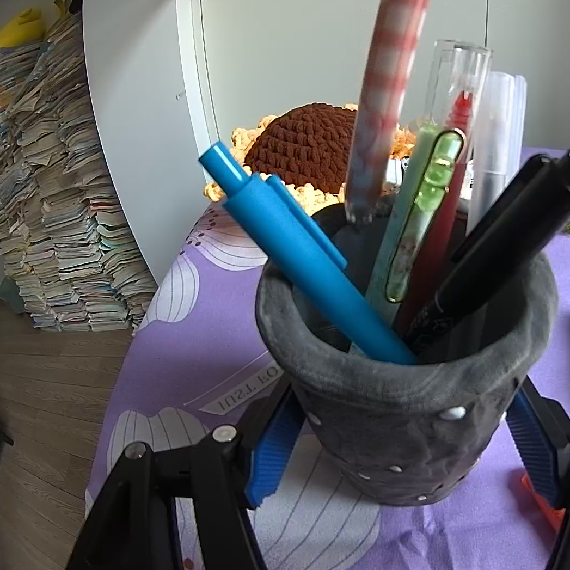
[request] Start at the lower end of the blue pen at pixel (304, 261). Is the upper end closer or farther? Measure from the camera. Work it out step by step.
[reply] Ends: upper (210, 148); lower (406, 370)
Axis, lower to upper (right, down, forward): [-0.66, -0.67, -0.32]
Result: Closer.
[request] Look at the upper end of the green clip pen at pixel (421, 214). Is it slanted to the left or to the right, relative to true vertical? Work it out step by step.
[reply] Ends: upper (454, 128); lower (388, 301)
Axis, lower to upper (right, down, forward): [0.18, -0.86, -0.47]
Up: [-0.23, -0.74, -0.63]
Result: Right.
